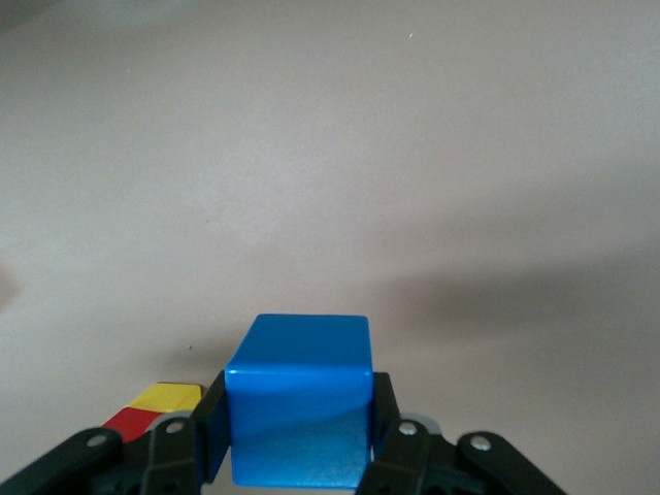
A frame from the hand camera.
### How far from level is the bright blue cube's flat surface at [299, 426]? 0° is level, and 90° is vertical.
7 deg.

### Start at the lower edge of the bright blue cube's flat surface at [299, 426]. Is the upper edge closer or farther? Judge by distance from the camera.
Closer.

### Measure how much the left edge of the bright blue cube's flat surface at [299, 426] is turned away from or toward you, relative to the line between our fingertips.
Away by 3 deg.

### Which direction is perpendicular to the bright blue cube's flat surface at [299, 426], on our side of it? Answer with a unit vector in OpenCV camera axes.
x=-0.05, y=0.11, z=-0.99

